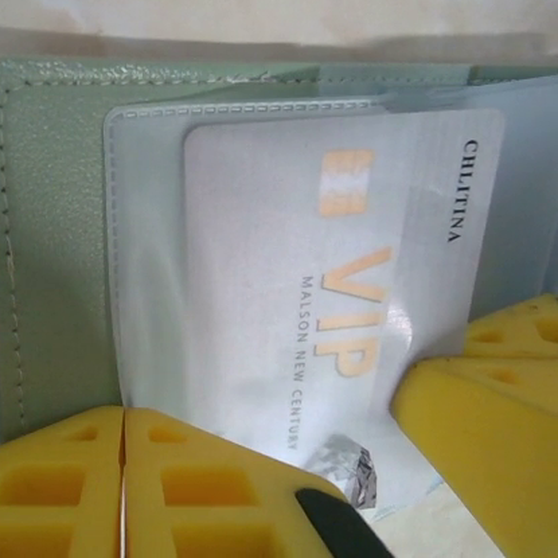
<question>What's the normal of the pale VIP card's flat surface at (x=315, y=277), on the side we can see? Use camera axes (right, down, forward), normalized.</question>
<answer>(0.53, 0.36, -0.77)</answer>
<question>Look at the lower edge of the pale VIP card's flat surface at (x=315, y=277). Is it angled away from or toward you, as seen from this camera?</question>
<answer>Away from me.</answer>
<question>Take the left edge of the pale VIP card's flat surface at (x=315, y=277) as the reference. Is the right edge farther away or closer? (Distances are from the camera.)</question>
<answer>Farther away.</answer>
